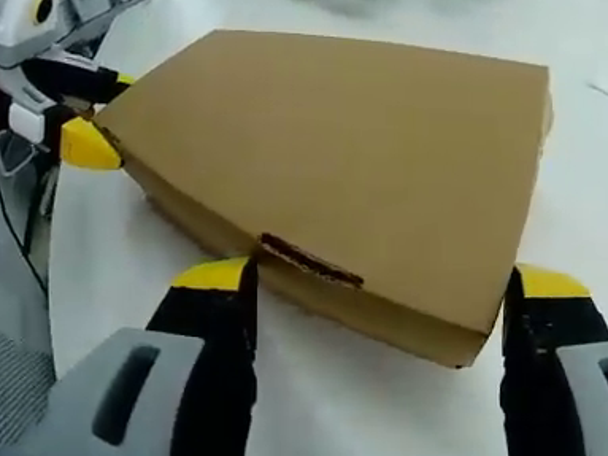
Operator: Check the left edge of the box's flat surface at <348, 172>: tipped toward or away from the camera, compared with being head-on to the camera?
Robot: away
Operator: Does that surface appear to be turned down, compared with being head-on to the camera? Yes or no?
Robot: no
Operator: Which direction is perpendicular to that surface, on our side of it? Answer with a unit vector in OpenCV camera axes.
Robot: x=-0.27, y=-0.54, z=-0.80
